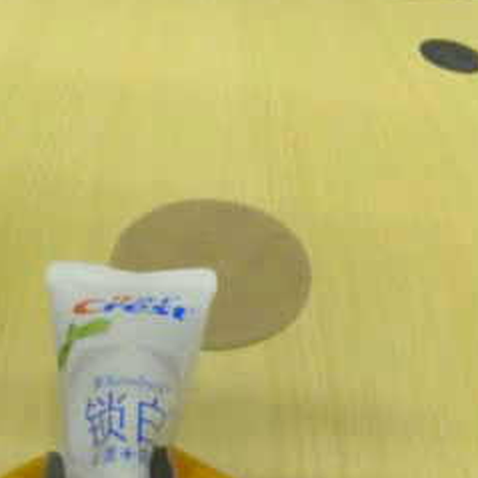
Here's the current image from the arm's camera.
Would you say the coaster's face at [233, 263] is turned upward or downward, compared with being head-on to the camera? Up
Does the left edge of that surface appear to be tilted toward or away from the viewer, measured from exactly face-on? Toward
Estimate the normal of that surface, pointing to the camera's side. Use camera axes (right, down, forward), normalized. [0.12, -0.64, -0.76]
